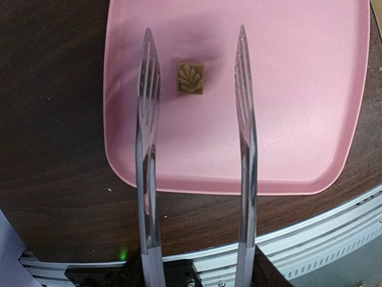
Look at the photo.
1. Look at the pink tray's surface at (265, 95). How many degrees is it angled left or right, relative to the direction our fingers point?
right by 3 degrees
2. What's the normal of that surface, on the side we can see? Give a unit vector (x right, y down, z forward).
x=0.02, y=0.32, z=-0.95
